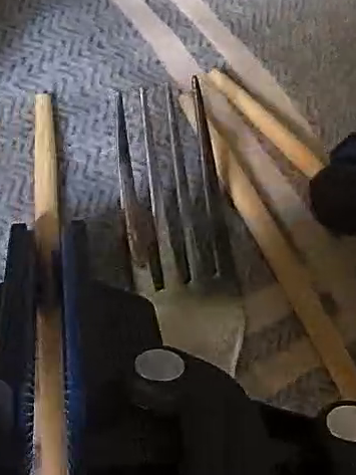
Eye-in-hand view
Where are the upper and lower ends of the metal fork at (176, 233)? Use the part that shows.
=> (135, 88) and (214, 378)
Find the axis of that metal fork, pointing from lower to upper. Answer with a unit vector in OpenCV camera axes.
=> (-0.27, -0.94, 0.21)
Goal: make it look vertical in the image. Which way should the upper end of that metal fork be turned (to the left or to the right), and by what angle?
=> turn it right by 15 degrees
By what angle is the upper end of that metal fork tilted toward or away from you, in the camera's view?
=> away by 13 degrees
